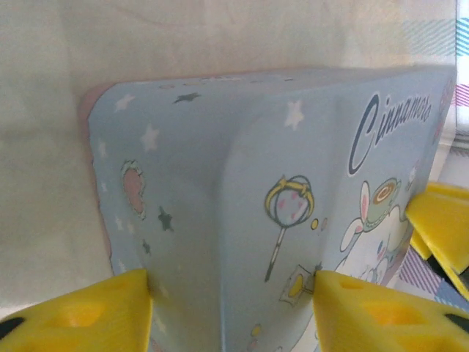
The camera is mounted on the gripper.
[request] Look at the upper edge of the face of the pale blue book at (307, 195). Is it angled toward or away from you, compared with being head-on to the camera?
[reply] Toward
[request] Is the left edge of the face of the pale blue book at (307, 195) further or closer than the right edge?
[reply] Closer
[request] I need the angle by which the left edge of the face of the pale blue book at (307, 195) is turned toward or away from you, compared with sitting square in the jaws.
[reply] 43° toward
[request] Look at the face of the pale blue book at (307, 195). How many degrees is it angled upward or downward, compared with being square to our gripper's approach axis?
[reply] 4° up
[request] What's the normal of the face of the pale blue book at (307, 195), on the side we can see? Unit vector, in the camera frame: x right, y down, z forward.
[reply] x=0.69, y=0.27, z=-0.67
